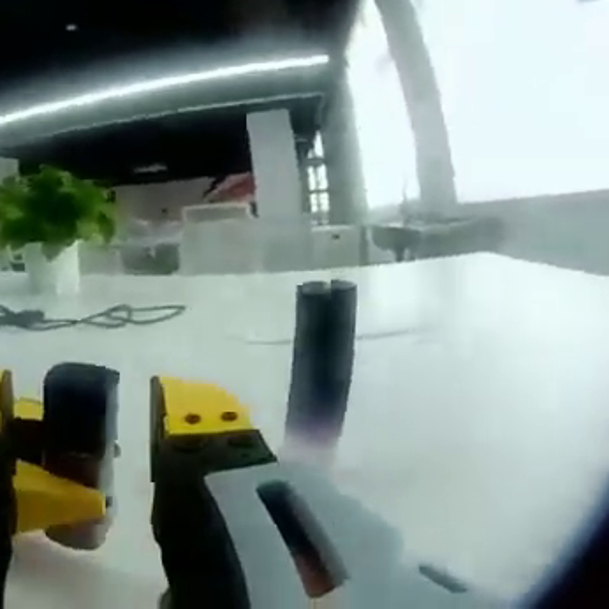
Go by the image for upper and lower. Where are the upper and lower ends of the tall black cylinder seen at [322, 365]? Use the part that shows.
[326, 281] and [310, 448]
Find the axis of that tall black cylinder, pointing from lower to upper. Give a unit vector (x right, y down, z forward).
[-0.02, -0.97, -0.23]
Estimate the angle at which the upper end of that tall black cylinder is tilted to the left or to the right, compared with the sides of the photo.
Right by 5°.
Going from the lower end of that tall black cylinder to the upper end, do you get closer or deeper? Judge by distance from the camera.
Closer.
